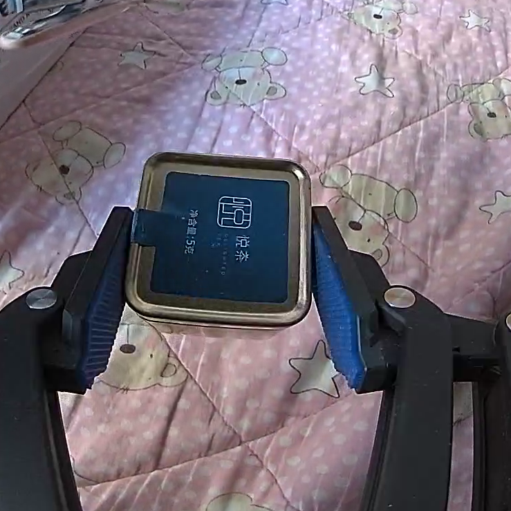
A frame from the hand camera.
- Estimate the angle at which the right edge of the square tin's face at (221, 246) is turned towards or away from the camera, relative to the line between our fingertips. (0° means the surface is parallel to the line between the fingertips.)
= 0 deg
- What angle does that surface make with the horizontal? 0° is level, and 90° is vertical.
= 9 deg
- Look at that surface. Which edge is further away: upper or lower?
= The upper edge
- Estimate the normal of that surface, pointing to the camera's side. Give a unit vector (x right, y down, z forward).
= x=0.07, y=-0.25, z=-0.96
